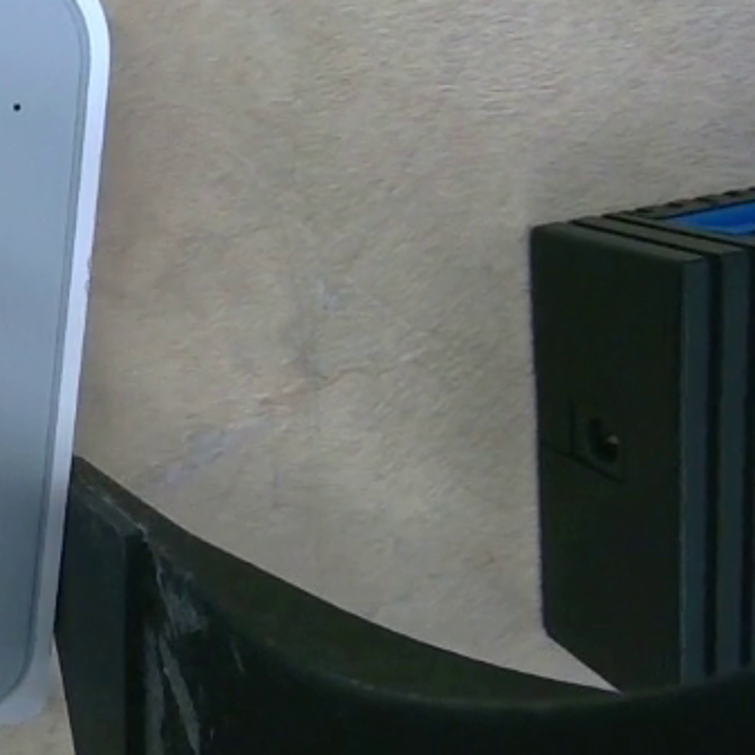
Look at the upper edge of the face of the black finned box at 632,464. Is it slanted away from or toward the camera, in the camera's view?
Toward
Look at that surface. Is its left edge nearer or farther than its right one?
Farther
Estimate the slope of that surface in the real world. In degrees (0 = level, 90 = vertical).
88°
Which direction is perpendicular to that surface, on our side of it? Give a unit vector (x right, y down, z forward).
(-0.90, 0.19, -0.38)
